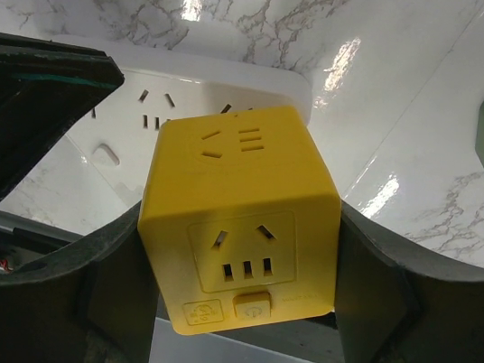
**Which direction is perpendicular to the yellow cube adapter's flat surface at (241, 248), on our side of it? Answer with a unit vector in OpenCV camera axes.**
[0.09, 0.53, -0.84]

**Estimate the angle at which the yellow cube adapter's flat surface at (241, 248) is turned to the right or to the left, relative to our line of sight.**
7° right.

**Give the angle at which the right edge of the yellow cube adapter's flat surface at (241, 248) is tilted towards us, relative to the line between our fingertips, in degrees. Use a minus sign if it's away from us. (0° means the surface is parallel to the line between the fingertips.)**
-6

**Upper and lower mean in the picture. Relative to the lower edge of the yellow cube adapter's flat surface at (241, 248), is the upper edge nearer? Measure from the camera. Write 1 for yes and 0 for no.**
1

